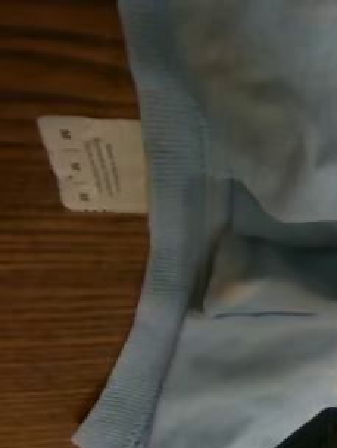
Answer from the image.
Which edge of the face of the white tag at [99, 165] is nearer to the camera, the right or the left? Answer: right
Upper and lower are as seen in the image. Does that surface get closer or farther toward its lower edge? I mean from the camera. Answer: farther
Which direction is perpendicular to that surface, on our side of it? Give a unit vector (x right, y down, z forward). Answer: (-0.30, 0.43, -0.85)
